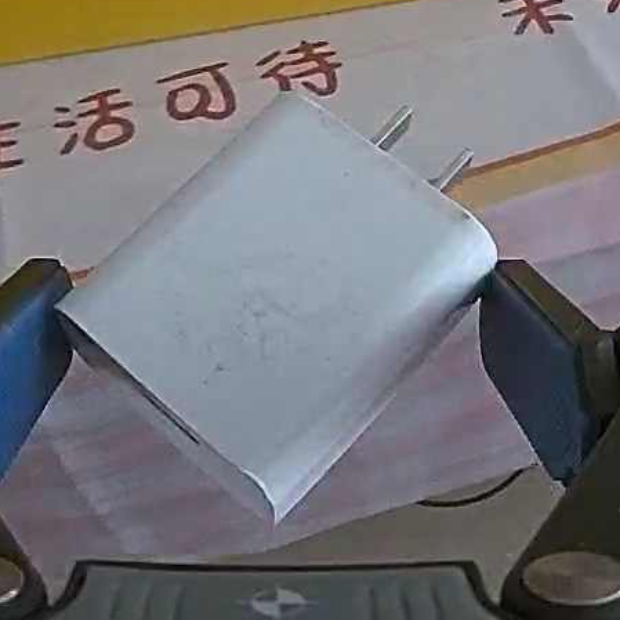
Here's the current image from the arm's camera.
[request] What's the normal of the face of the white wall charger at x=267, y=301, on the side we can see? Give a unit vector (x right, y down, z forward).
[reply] x=0.07, y=-0.35, z=-0.93
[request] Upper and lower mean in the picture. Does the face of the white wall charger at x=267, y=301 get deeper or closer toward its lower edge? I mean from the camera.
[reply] closer
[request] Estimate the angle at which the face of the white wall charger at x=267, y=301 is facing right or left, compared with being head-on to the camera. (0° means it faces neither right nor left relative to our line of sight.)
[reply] 2 degrees right
